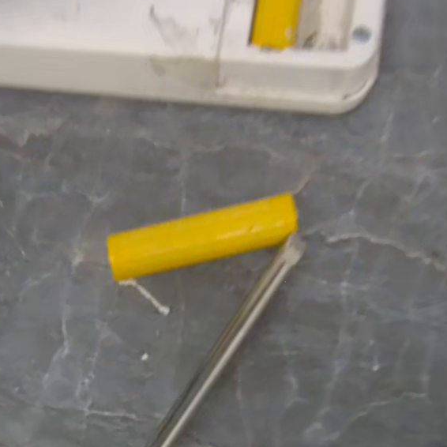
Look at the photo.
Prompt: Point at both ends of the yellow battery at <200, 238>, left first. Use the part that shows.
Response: <109, 260> and <296, 214>

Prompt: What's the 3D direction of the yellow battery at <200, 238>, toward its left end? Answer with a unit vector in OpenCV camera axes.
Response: (-0.97, 0.19, -0.13)

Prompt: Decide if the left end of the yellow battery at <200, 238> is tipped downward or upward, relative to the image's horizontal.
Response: downward

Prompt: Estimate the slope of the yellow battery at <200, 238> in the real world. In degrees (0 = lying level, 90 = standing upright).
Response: 0 degrees

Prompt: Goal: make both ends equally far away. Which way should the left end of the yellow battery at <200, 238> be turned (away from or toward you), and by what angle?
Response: turn it away from me by 5 degrees

